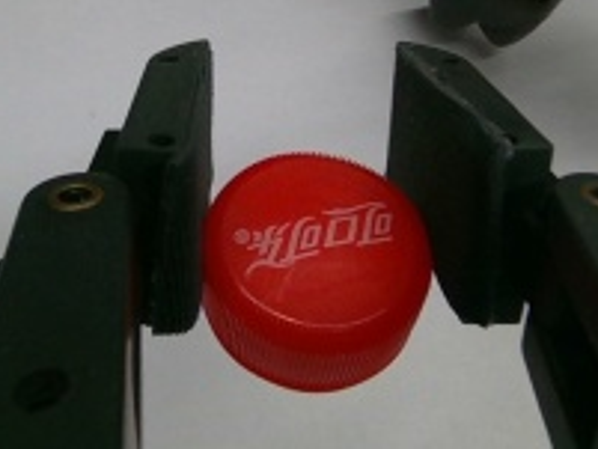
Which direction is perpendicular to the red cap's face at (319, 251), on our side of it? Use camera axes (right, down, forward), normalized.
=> (0.06, -0.49, -0.87)
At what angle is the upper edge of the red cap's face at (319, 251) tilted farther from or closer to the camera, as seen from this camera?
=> 27° farther from the camera
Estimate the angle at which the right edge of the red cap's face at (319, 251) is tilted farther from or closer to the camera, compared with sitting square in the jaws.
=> 1° farther from the camera
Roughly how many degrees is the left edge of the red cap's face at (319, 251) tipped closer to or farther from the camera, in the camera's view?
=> 6° closer to the camera
